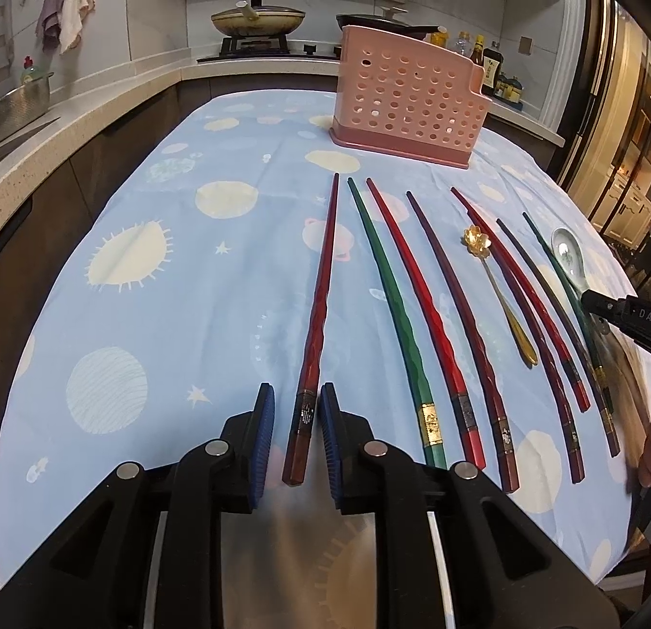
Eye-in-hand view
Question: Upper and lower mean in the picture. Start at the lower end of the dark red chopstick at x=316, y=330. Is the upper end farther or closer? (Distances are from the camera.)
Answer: Farther.

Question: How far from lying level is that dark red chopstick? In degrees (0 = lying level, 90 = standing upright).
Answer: 0 degrees.

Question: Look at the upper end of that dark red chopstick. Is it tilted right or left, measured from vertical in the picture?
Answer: Right.

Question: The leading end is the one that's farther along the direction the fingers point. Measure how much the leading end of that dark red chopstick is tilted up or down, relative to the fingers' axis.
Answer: Up by 38 degrees.

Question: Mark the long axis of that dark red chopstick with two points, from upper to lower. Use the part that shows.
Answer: x=336, y=173 and x=291, y=486

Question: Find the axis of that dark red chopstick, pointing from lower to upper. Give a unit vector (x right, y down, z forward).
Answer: [0.10, -0.80, 0.60]

